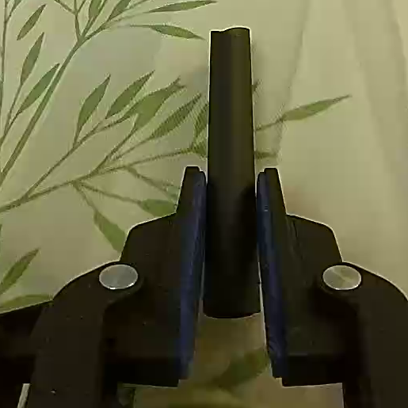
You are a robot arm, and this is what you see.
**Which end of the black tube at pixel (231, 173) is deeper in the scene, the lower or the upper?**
Upper

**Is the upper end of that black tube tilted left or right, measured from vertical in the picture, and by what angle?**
1° left

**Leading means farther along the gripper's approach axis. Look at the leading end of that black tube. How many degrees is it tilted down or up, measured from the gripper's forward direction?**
38° up

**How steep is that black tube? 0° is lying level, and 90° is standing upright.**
3°

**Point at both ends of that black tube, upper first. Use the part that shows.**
(228, 28) and (234, 318)

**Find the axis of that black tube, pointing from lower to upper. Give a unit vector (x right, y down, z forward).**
(0.01, -0.94, 0.35)

